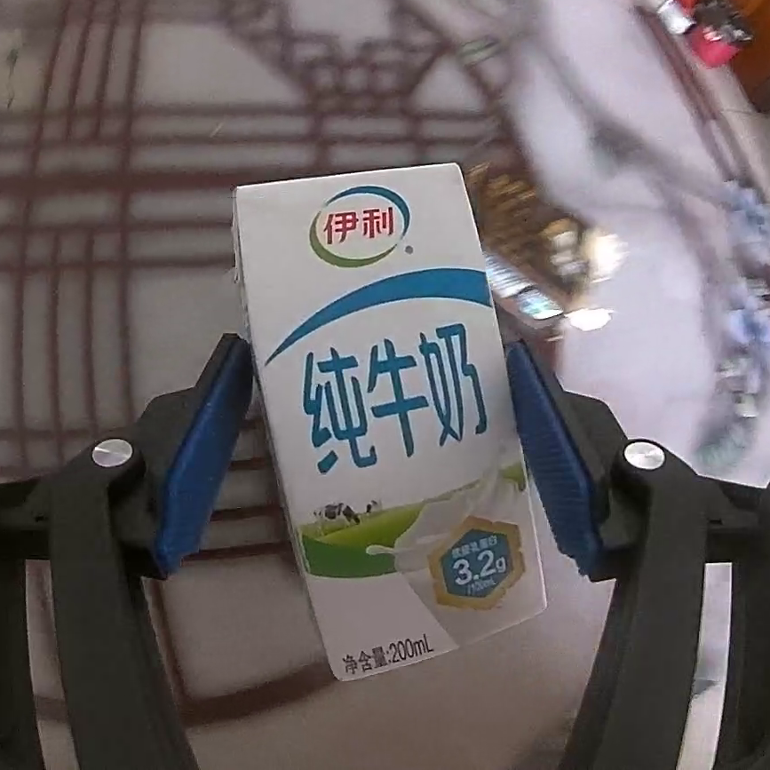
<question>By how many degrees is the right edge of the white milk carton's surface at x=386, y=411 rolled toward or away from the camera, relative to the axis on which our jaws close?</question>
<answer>11° away</answer>
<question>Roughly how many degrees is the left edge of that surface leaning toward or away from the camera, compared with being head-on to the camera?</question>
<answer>13° toward</answer>
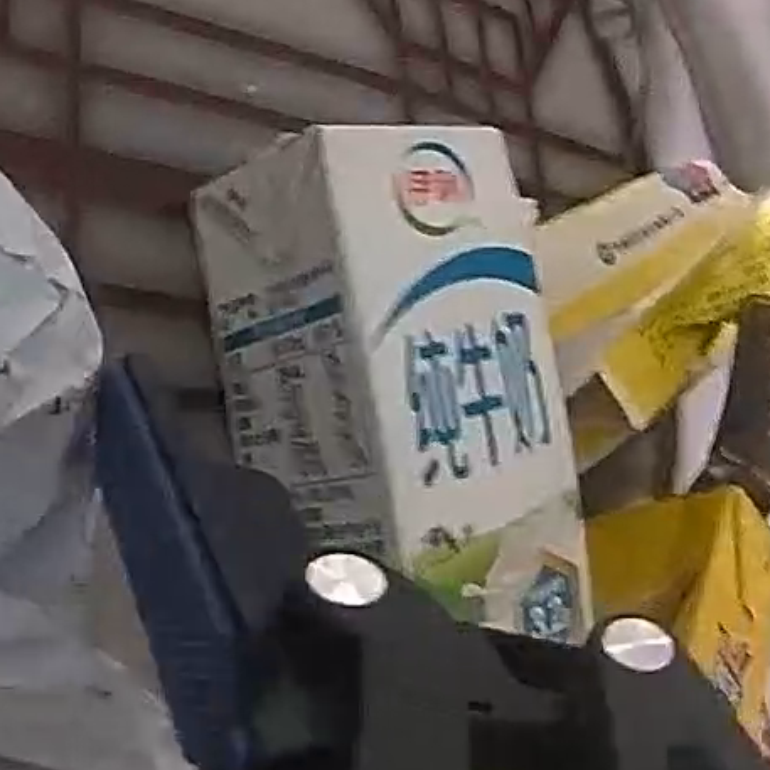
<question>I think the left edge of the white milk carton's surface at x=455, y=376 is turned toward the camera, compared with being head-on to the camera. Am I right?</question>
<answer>Yes</answer>
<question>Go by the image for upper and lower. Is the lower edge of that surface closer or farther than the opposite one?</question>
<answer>Closer</answer>
